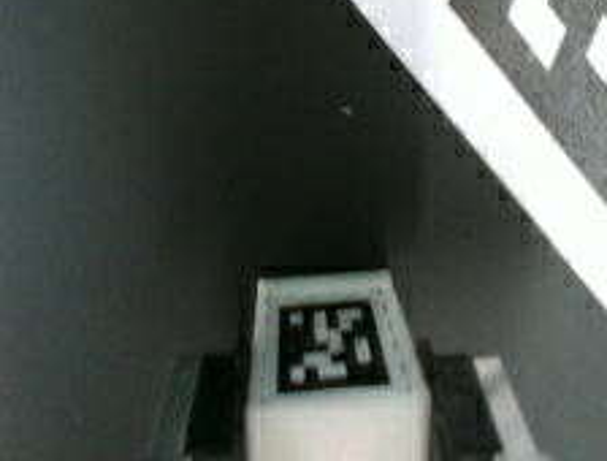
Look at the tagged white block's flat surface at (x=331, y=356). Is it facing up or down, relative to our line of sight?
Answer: Up.
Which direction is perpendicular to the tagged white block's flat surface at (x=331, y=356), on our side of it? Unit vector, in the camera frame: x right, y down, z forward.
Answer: [-0.03, -0.92, -0.40]
